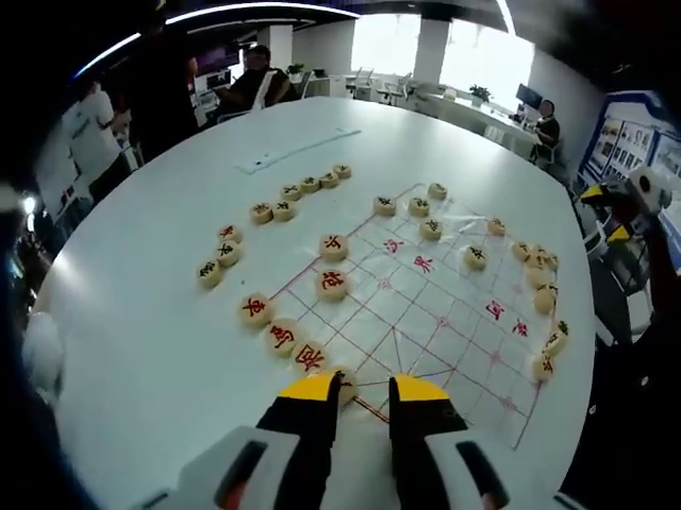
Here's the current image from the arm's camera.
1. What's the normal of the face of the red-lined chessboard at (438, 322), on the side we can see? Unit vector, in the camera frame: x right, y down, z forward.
(0.00, -0.66, -0.75)
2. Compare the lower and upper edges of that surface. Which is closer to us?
Lower.
